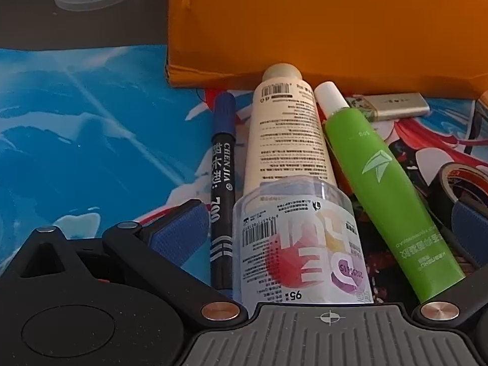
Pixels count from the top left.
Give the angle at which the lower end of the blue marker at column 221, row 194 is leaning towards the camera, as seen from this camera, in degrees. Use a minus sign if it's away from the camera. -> 40
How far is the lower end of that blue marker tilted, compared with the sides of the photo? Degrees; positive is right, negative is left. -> -1
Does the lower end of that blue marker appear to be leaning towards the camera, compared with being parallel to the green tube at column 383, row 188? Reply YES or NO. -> YES
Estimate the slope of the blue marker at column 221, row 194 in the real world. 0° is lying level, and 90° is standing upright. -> 1 deg
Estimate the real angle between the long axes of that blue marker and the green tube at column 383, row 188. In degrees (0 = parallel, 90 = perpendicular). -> 23 deg
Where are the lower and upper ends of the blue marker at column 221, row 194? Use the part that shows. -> column 221, row 296 and column 227, row 91
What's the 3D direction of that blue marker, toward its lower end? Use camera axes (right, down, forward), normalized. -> (0.01, 0.78, -0.62)
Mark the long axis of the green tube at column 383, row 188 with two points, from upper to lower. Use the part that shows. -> column 319, row 84 and column 445, row 290
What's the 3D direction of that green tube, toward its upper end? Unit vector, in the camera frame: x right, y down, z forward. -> (-0.35, -0.84, 0.42)
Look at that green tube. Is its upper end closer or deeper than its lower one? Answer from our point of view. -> Deeper
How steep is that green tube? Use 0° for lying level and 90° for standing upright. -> 10 deg
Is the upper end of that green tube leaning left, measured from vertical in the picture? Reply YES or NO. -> YES
